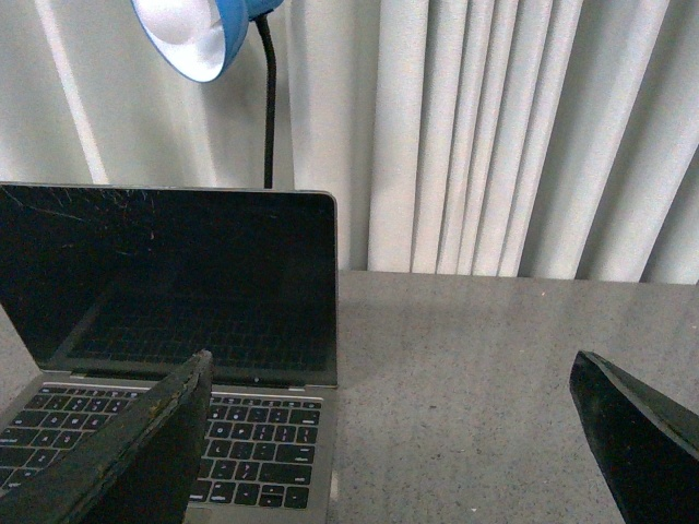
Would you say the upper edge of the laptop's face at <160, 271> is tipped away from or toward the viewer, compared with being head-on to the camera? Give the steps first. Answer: Normal (right, down, forward): x=-0.05, y=0.60, z=-0.80
Result: toward the viewer
